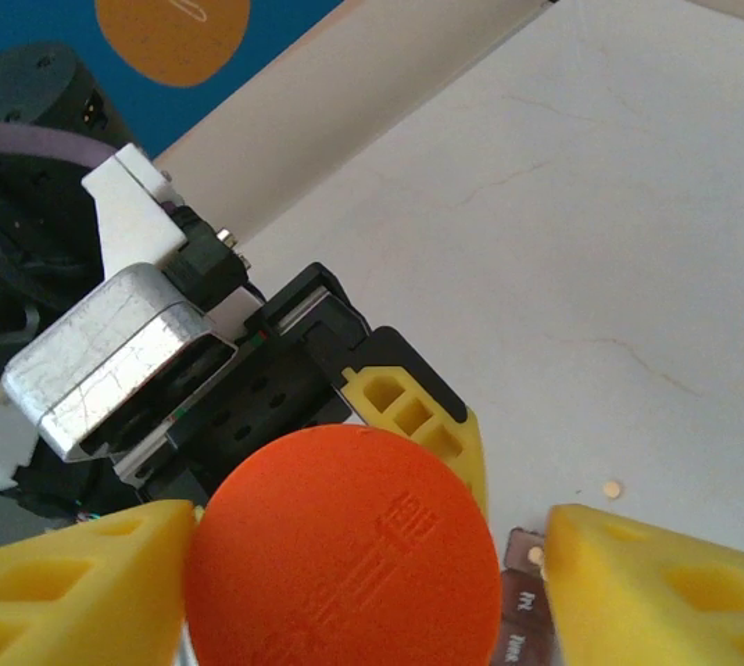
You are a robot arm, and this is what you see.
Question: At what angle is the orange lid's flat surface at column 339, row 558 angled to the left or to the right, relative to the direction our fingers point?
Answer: 2 degrees right.

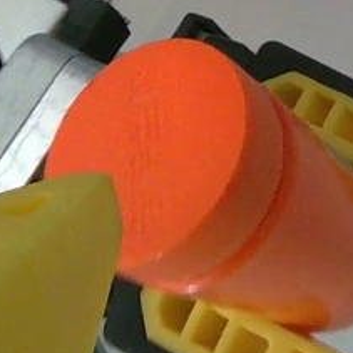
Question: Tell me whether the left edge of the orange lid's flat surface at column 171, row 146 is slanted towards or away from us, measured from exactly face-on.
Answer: Away.

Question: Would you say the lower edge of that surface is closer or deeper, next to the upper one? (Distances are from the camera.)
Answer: Closer.

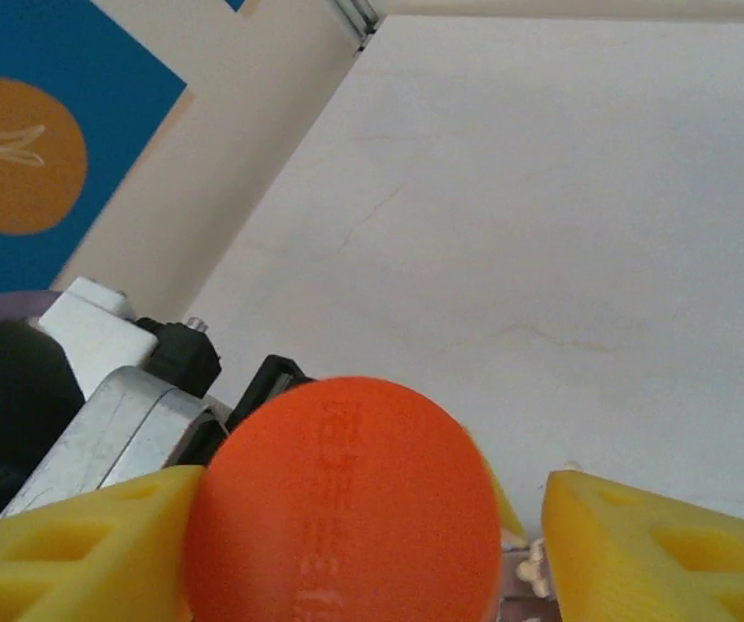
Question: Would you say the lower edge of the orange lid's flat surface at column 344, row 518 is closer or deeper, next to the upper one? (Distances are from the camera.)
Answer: Closer.

